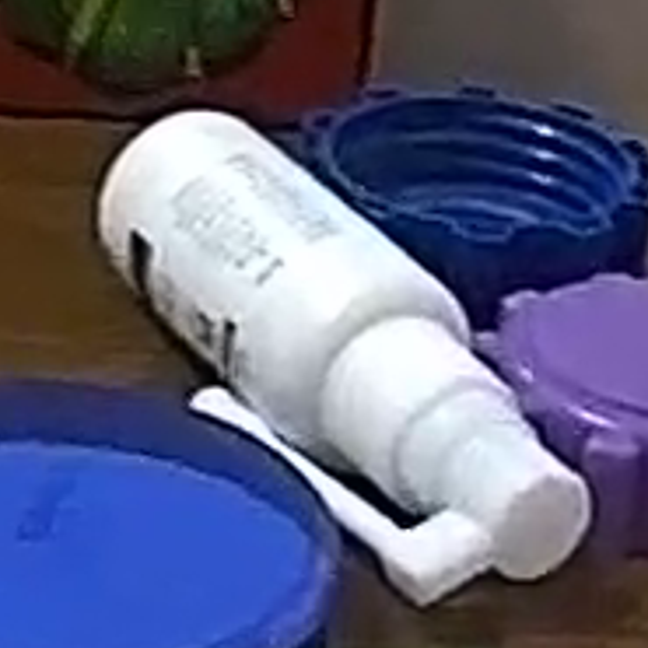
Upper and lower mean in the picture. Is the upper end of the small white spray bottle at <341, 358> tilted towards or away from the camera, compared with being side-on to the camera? Away
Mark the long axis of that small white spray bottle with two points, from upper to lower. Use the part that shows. <143, 129> and <537, 587>
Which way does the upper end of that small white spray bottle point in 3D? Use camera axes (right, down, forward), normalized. x=-0.48, y=-0.55, z=0.68
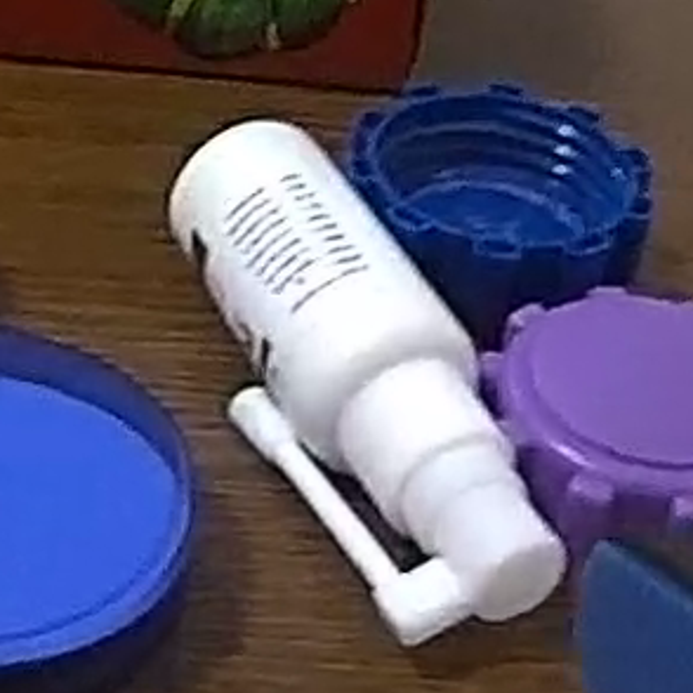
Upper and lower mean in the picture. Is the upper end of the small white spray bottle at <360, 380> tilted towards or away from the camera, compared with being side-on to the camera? Away
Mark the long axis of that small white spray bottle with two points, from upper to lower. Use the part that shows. <224, 129> and <492, 632>
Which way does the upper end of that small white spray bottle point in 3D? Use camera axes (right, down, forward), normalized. x=-0.40, y=-0.73, z=0.55
